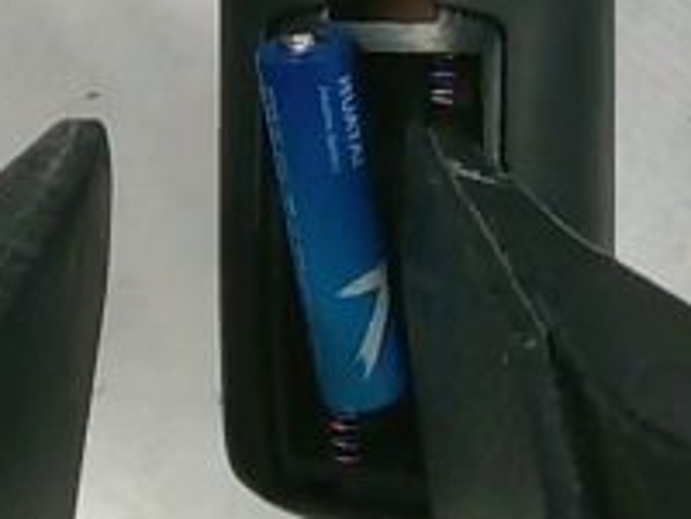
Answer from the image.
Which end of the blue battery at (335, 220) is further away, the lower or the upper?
the lower end
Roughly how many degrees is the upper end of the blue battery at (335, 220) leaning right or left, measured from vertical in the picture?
left by 11°
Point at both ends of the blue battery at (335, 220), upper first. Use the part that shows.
(300, 33) and (372, 414)
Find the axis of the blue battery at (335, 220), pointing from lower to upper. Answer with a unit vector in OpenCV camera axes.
(-0.18, -0.94, -0.30)
